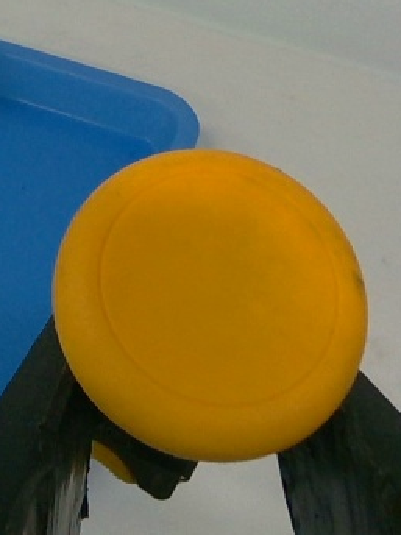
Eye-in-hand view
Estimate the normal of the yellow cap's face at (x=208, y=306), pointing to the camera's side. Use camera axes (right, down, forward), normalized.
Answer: (0.17, -0.35, -0.92)
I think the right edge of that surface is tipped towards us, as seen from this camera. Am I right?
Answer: nope
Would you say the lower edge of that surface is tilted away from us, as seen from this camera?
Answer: nope
